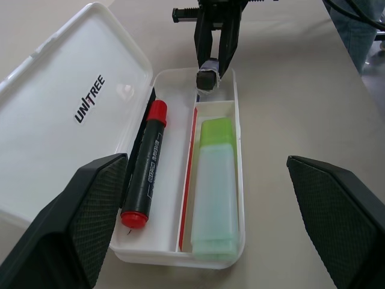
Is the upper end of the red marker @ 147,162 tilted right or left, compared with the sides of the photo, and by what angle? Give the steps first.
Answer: Ends: upper 162,100; lower 131,228
Result: 13 deg right
